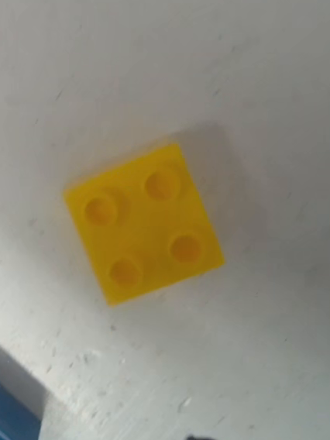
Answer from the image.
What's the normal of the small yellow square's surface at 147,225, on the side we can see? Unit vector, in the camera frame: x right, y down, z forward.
x=0.27, y=0.13, z=-0.95

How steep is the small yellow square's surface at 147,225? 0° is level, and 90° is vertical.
11 degrees

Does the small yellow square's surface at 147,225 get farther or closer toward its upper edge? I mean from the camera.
closer

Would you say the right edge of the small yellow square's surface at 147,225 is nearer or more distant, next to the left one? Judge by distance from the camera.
more distant

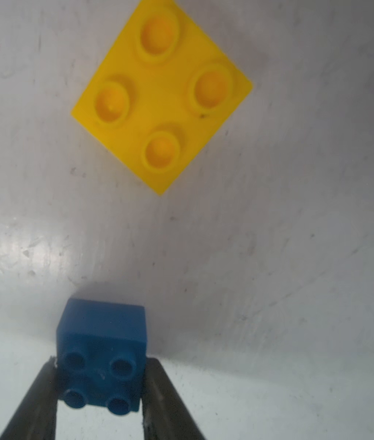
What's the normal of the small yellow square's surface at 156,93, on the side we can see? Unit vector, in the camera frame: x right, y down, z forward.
x=0.26, y=0.21, z=-0.94

